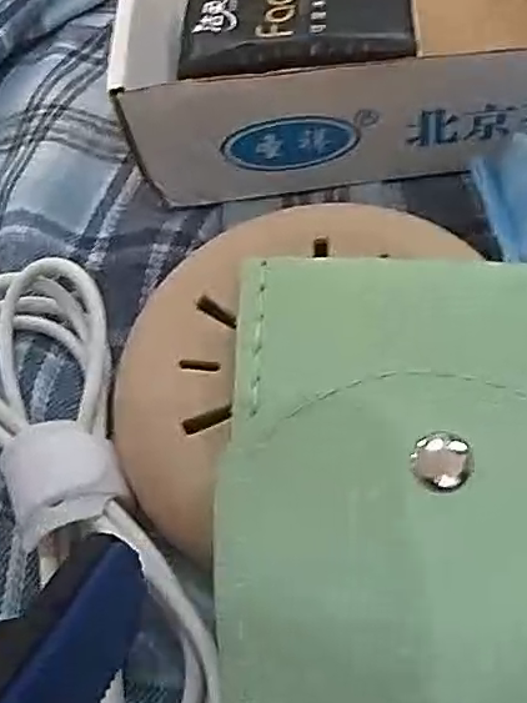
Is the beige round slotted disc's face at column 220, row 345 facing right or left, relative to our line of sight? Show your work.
Normal (right, down, forward): [-0.19, -0.52, -0.83]
Result: Left
